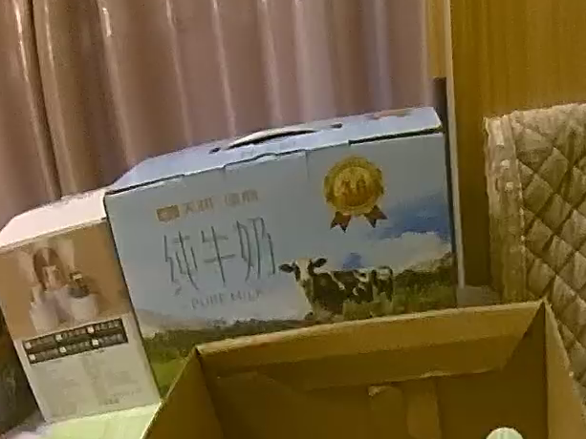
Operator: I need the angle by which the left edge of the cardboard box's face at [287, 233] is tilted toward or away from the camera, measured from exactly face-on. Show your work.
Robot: Normal (right, down, forward): [-0.11, 0.29, -0.95]
Result: 7 deg away from the camera
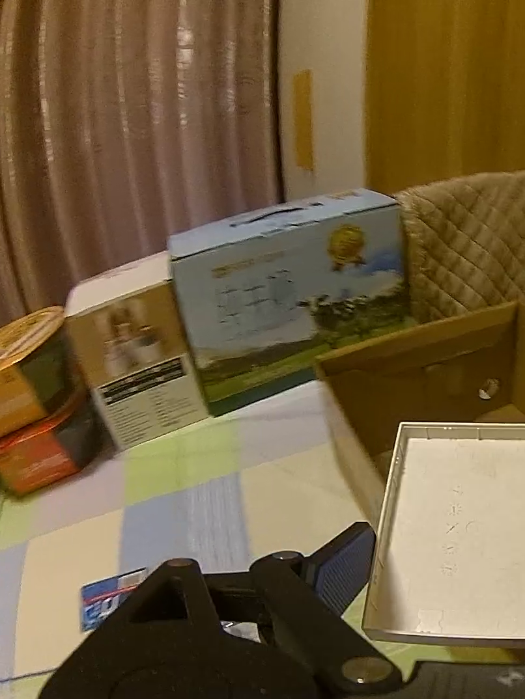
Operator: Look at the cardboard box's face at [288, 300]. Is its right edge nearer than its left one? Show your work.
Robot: Normal (right, down, forward): [0.23, 0.41, -0.89]
Result: No
